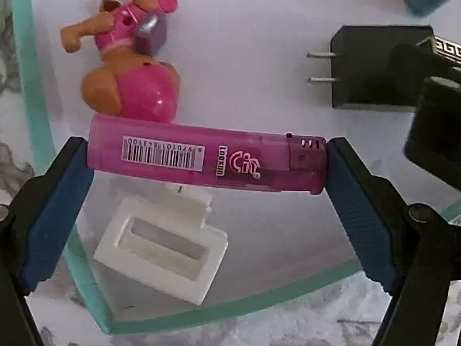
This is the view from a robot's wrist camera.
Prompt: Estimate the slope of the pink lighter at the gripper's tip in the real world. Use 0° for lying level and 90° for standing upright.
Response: 1 deg.

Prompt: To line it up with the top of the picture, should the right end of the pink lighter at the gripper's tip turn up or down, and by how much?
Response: Turn it 6 deg up.

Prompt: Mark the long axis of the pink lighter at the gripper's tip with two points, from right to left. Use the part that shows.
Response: [326, 166] and [87, 142]

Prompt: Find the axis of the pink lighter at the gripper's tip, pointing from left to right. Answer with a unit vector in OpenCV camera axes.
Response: [0.99, 0.09, 0.07]

